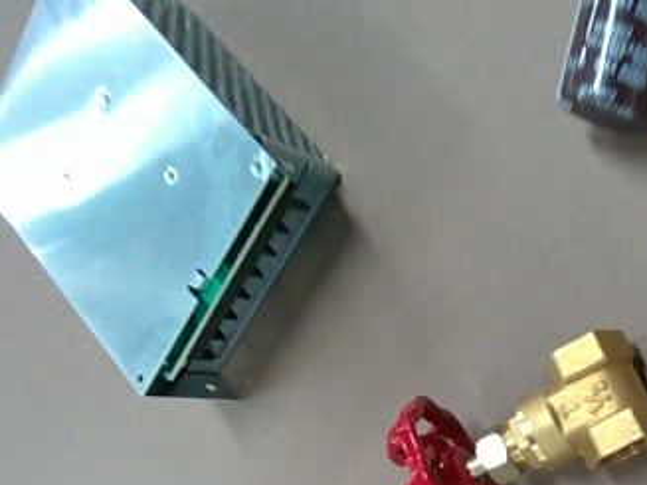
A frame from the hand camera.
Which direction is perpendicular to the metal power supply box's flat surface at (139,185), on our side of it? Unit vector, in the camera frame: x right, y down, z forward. [-0.69, -0.17, -0.71]
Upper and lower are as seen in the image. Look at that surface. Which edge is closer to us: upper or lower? The lower edge
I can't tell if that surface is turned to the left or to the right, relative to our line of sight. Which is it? To the left
